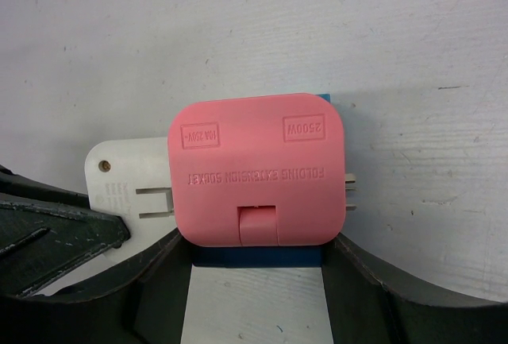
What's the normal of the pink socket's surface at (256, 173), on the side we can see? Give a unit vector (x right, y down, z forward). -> [-0.16, 0.07, -0.99]
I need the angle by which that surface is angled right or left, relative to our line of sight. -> left by 9 degrees
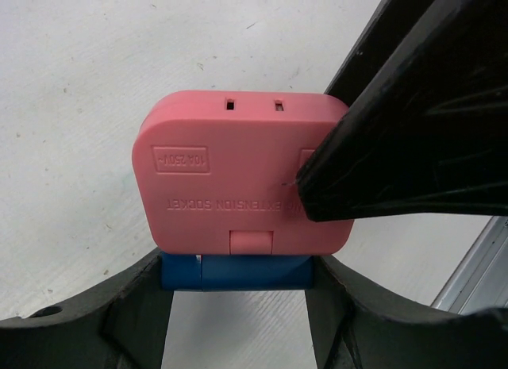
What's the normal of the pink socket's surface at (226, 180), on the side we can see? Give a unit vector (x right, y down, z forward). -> [0.02, 0.60, -0.80]
